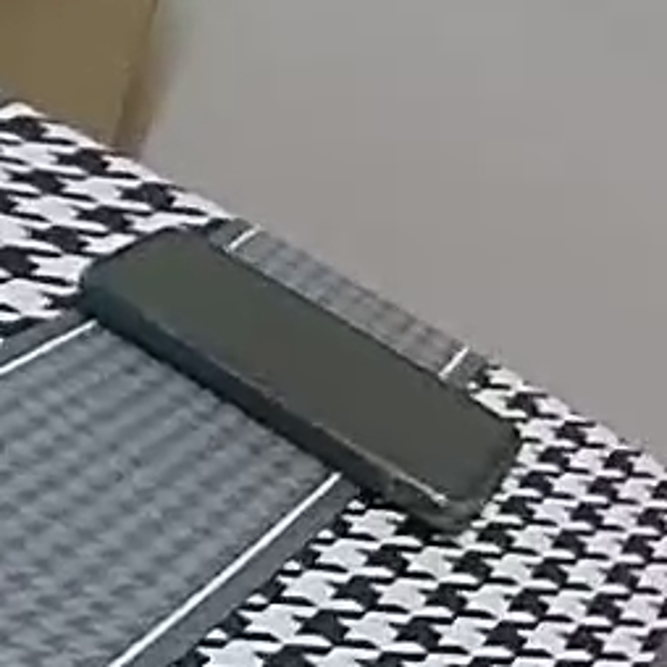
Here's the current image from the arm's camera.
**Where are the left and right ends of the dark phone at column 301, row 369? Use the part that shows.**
column 105, row 246 and column 492, row 496

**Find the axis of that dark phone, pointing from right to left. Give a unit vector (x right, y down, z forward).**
(-0.84, -0.49, 0.25)

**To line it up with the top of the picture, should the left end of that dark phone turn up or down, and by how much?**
turn it down by 33°

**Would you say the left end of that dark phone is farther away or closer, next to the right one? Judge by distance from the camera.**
farther away

